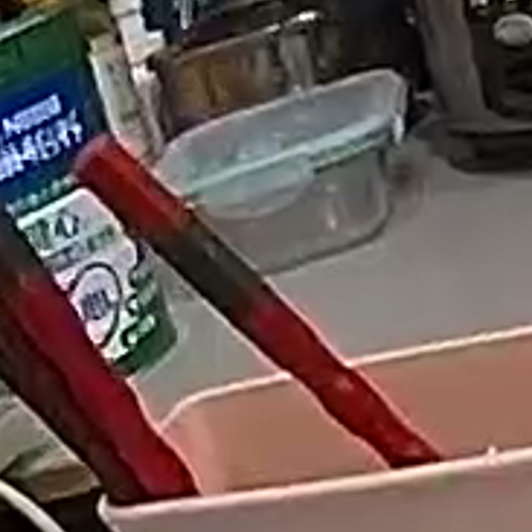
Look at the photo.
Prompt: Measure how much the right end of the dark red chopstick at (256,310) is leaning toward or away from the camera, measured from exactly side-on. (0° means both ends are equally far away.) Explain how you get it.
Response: Ends: right (429,472); left (86,148)
Axis, left to right (right, down, forward): (0.69, 0.66, 0.29)
Result: Away from the camera by 18 deg.

